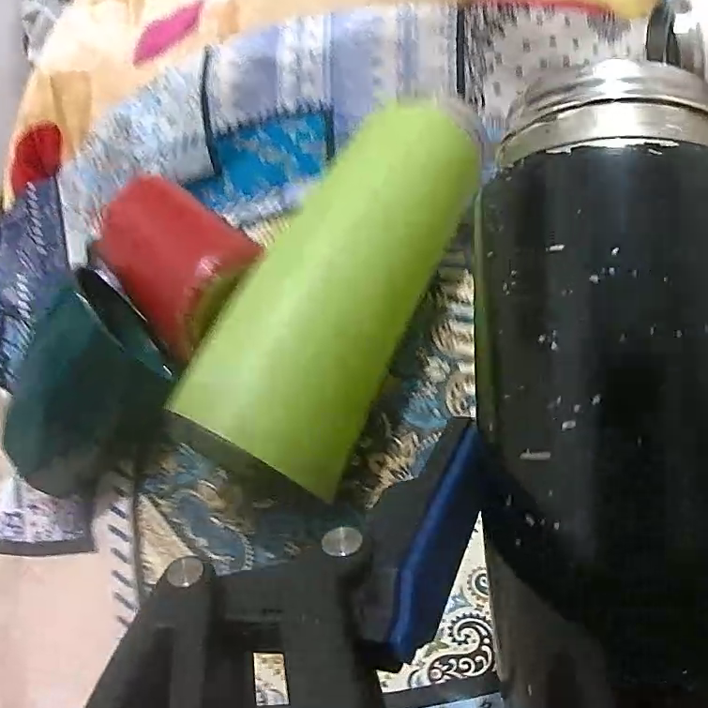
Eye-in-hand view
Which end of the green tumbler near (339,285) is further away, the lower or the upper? the upper end
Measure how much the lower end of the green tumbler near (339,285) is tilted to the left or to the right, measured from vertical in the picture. 29 degrees to the left
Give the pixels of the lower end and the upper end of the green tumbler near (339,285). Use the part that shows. (245,479) and (456,101)
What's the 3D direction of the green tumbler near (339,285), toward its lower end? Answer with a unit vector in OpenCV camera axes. [-0.42, 0.83, -0.36]
